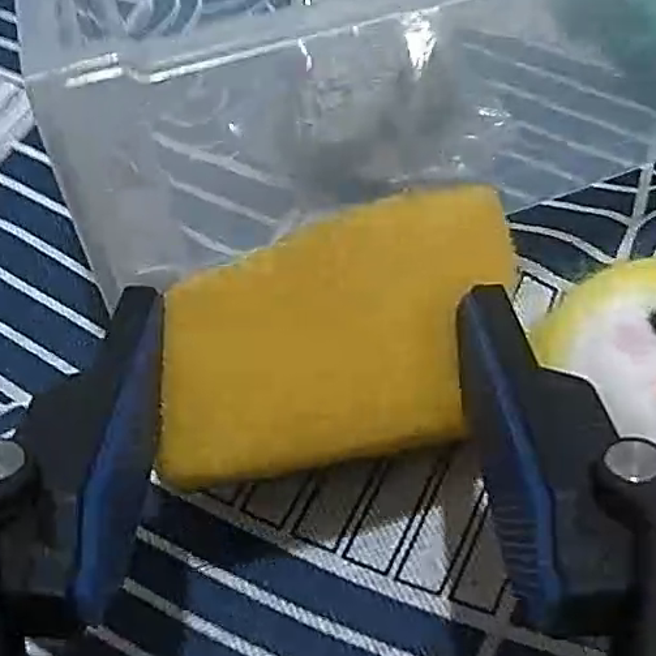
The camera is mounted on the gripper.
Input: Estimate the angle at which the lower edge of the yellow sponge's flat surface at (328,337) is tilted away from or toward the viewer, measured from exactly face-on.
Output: Toward by 7°
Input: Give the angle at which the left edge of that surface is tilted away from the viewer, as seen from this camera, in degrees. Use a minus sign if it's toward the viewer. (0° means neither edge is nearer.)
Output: -1
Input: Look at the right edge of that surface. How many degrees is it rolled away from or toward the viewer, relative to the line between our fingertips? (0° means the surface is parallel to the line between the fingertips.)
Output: Toward by 1°
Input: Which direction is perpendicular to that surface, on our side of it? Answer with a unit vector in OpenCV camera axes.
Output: x=0.01, y=-0.14, z=-0.99
